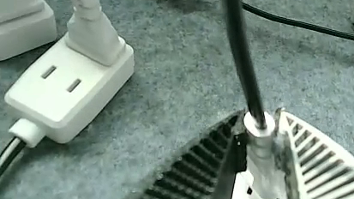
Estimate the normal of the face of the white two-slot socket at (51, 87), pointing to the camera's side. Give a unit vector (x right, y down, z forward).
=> (0.03, -0.40, -0.92)
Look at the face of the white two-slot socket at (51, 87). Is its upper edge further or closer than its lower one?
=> further
